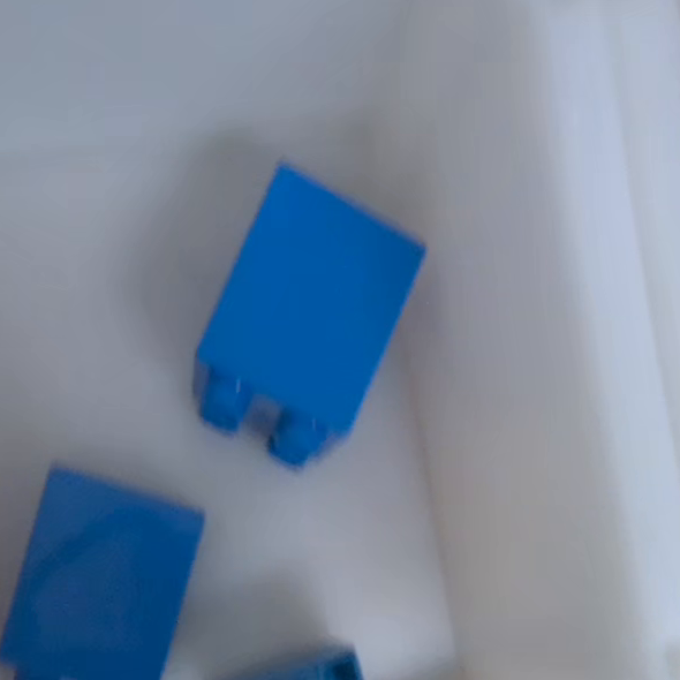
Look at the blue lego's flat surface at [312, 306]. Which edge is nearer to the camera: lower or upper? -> lower
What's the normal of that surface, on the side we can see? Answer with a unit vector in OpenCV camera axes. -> x=0.15, y=-0.28, z=-0.95
